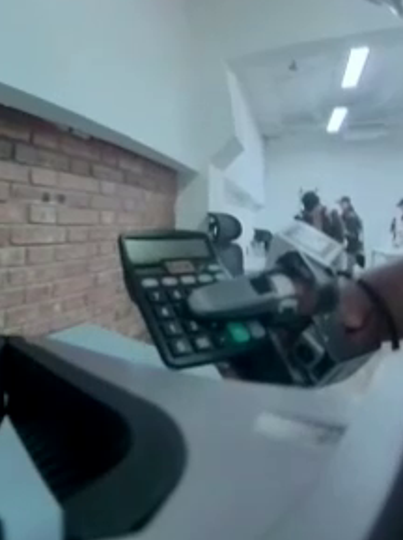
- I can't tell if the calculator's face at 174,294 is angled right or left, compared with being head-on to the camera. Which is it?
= right
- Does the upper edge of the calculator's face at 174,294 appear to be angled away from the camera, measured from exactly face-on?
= yes
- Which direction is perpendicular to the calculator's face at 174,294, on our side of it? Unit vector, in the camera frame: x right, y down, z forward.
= (0.49, -0.58, -0.65)
